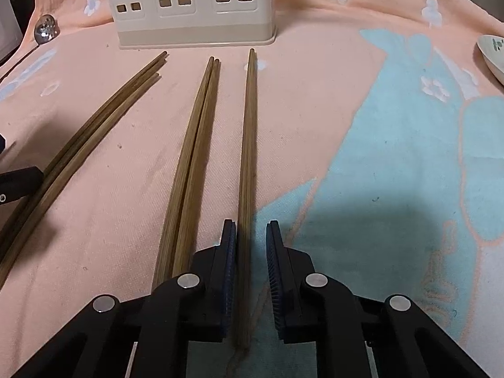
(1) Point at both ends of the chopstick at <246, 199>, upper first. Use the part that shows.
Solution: <253, 48> and <240, 348>
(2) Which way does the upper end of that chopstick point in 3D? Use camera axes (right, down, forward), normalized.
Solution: (0.02, -0.82, 0.57)
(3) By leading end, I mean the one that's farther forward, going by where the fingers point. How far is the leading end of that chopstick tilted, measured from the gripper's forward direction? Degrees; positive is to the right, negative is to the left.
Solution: 2
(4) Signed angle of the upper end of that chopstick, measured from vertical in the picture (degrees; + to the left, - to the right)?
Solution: -2
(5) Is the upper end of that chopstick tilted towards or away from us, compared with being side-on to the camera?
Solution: Away.
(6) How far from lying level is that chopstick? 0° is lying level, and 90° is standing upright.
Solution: 1 degree.
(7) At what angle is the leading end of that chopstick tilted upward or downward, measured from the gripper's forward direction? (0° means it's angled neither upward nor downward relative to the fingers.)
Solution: 34 degrees up.
